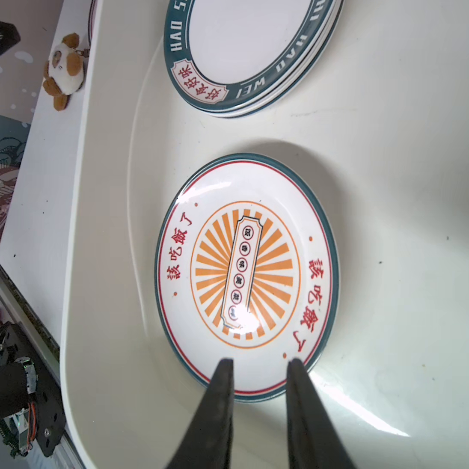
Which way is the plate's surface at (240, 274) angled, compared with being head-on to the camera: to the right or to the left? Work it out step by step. Normal (right, down, forward): x=-0.62, y=-0.02, z=-0.78
Result: to the left
